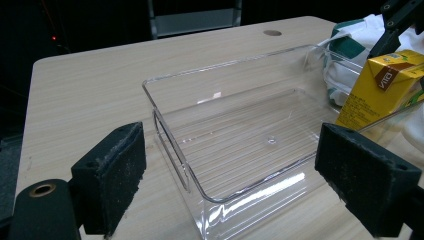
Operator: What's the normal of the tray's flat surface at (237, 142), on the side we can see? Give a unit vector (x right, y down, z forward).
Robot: (0.02, -0.76, -0.65)
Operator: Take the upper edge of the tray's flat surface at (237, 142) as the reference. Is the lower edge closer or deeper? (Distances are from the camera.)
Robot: Closer
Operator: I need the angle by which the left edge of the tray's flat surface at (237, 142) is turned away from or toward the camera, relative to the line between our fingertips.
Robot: Toward by 1°
